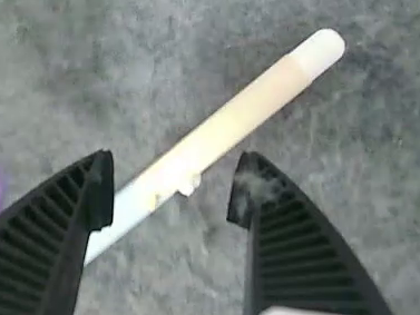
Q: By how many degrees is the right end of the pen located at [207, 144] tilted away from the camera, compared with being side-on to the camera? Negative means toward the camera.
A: -8
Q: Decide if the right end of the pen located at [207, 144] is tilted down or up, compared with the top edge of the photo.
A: up
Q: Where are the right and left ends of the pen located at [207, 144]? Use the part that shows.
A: [339, 35] and [76, 254]
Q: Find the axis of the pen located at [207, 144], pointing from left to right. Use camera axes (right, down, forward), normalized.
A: [0.76, -0.63, -0.14]
